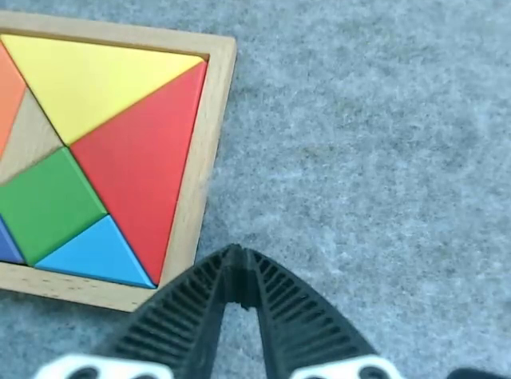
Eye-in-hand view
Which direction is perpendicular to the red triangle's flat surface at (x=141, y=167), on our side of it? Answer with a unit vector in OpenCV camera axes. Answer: [-0.03, -0.23, -0.97]
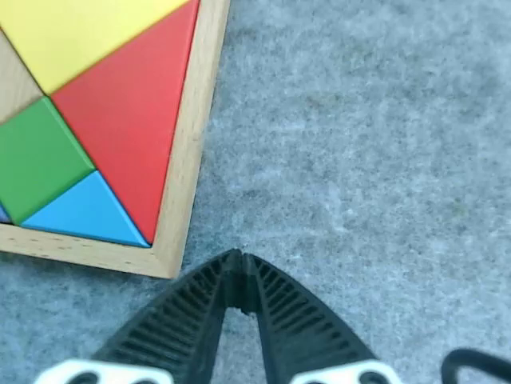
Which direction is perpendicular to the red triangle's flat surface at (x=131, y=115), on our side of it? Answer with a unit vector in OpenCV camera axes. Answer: [-0.04, -0.13, -0.99]
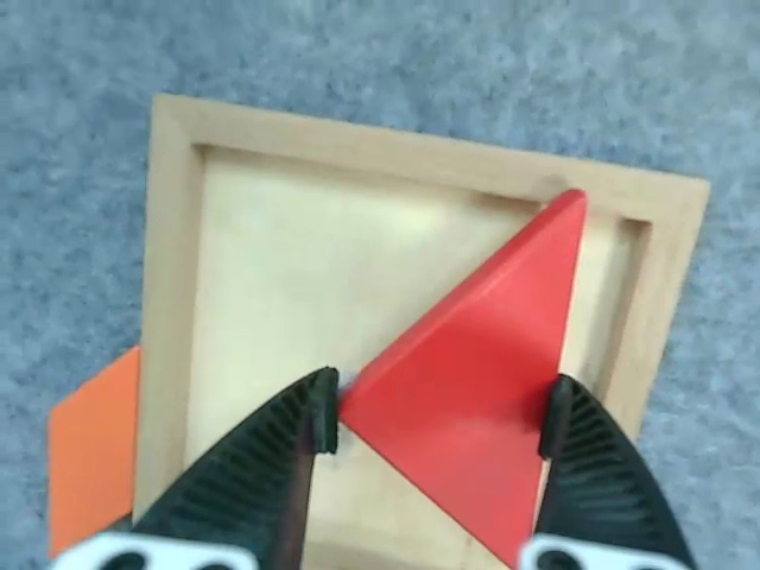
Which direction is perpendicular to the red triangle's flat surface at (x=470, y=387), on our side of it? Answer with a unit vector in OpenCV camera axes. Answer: [-0.01, 0.34, -0.94]
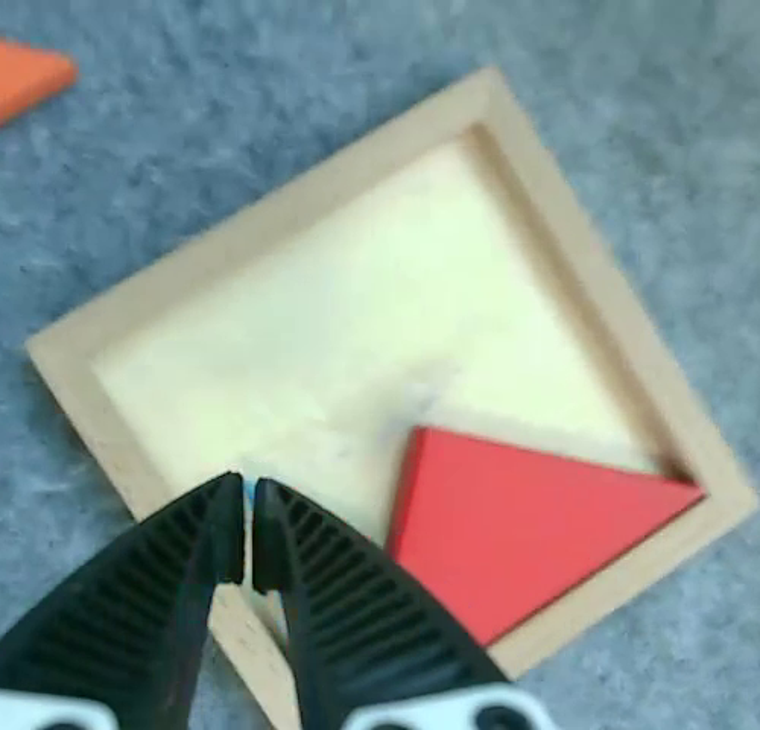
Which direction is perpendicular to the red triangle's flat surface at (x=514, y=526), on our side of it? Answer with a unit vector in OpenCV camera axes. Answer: [0.24, 0.01, -0.97]
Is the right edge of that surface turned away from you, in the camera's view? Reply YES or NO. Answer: YES
